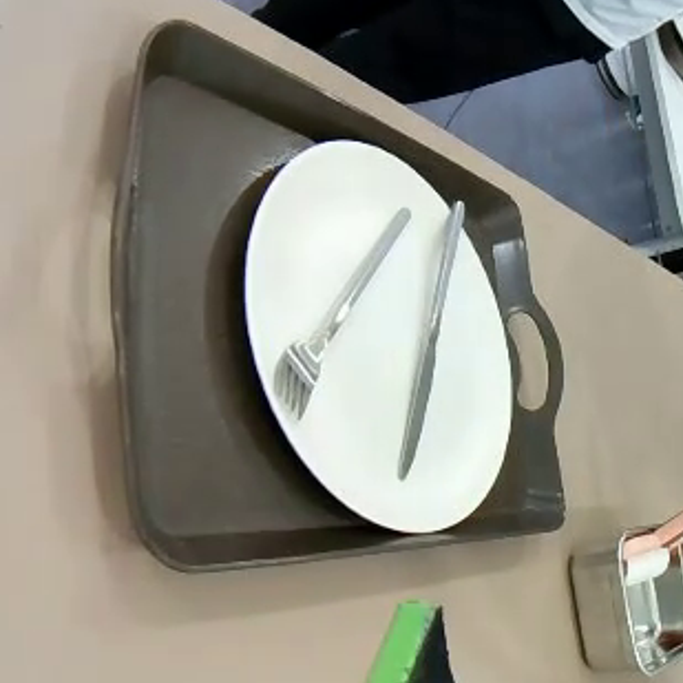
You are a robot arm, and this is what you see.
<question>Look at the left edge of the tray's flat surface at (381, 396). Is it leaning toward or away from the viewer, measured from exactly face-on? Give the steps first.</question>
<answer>Normal (right, down, forward): [0.66, -0.25, -0.71]
Result: Toward</answer>
